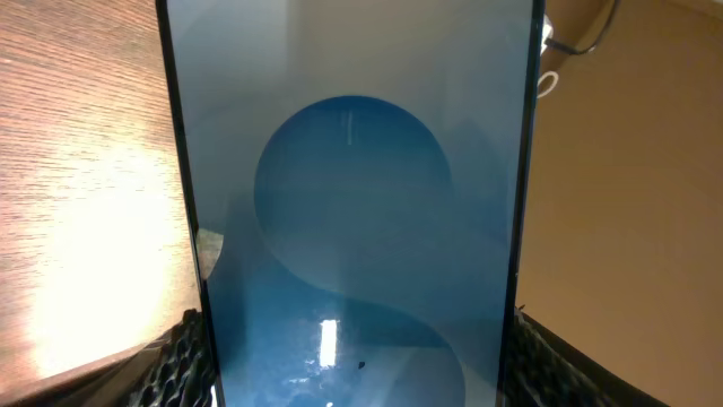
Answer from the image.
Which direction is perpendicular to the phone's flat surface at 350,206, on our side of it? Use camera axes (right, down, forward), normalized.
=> x=0.03, y=0.21, z=-0.98
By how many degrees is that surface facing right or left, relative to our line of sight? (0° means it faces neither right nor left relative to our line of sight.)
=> 0 degrees
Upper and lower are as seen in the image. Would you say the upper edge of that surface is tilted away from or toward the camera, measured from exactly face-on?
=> Toward
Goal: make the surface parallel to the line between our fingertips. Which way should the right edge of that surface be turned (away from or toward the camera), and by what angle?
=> Turn it toward the camera by 2 degrees
